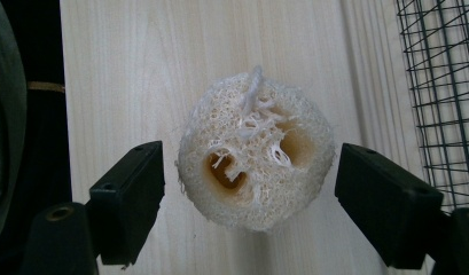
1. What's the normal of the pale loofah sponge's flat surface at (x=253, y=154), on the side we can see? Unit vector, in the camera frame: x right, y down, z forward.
[0.05, 0.12, -0.99]
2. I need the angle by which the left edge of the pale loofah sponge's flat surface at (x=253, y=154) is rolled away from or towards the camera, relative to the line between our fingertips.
Towards the camera by 1 degree.
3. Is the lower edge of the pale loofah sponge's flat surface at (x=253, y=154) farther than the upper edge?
Yes.
